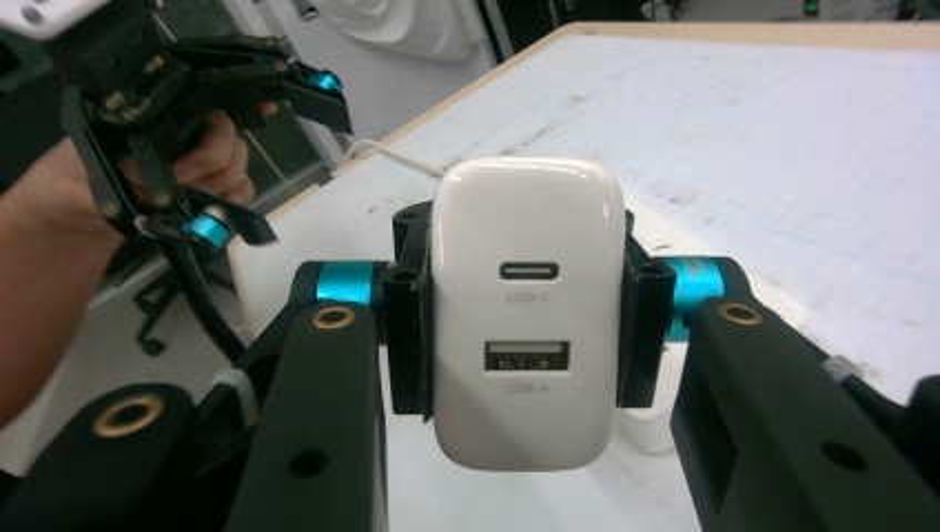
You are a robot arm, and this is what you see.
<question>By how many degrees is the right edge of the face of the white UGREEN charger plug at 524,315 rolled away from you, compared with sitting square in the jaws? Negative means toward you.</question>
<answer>-4</answer>
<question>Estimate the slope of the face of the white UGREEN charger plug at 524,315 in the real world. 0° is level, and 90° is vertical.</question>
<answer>60 degrees.</answer>
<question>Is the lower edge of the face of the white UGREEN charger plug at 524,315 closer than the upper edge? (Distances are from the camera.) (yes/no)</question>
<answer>No.</answer>
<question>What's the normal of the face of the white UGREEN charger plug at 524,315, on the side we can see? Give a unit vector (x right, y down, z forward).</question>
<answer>x=-0.06, y=0.14, z=-0.99</answer>
